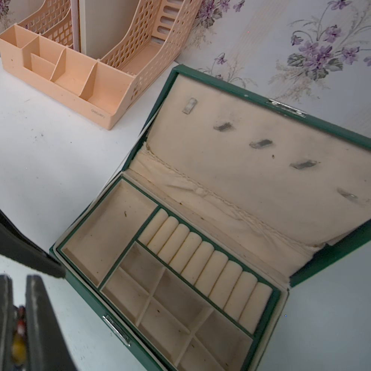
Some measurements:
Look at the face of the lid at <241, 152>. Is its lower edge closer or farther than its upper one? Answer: Farther.
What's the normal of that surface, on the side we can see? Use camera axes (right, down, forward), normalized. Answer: (-0.29, 0.44, -0.85)
